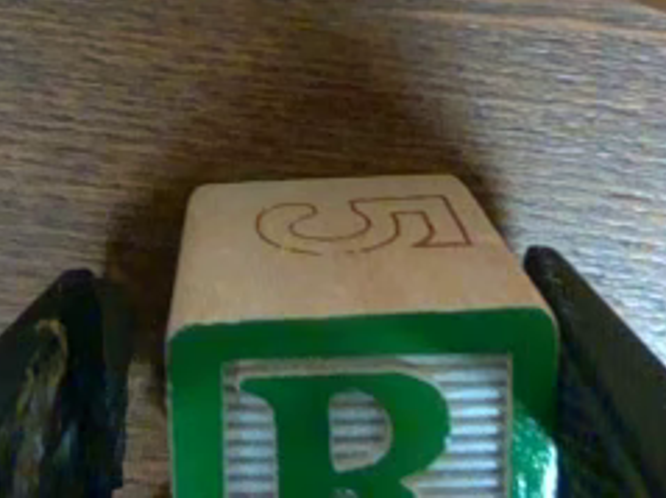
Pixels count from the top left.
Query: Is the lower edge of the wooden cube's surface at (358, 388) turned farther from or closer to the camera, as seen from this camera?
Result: farther from the camera
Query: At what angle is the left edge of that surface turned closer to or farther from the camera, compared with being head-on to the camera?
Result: 6° closer to the camera
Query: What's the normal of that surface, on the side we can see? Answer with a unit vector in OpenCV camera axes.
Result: [0.07, 0.41, -0.91]
